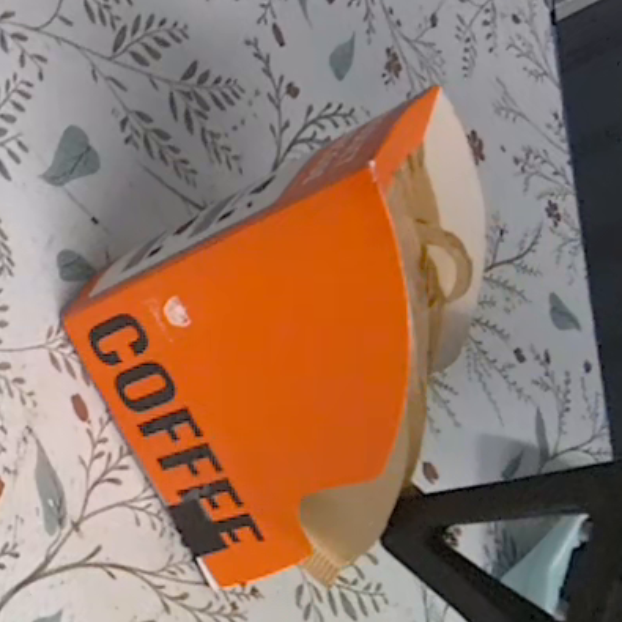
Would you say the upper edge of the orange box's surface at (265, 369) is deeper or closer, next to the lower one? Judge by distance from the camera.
Closer
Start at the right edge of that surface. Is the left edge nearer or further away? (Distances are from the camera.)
Further away
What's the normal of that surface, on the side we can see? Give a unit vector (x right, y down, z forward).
(-0.30, 0.43, -0.85)
